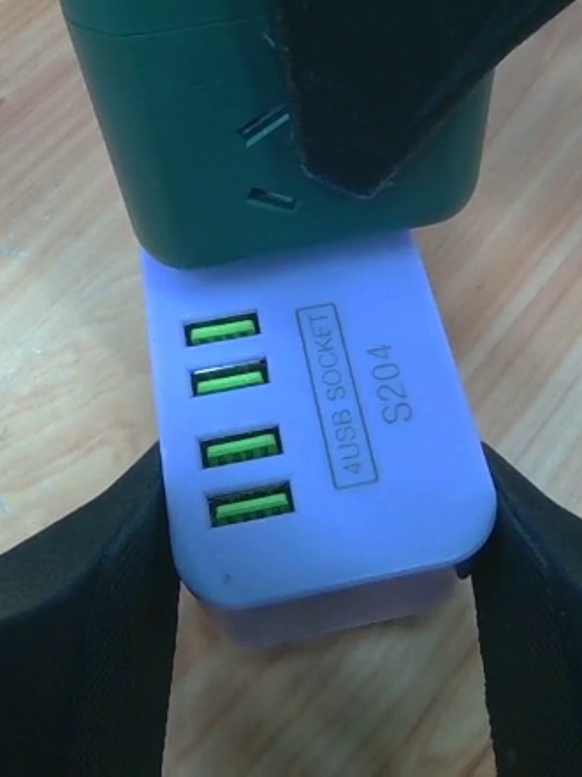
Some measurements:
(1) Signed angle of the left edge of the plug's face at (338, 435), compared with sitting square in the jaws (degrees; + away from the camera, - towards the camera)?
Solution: 2
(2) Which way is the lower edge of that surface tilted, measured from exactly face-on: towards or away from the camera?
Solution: Towards
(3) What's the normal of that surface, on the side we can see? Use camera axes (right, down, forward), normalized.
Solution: x=-0.09, y=-0.31, z=-0.95
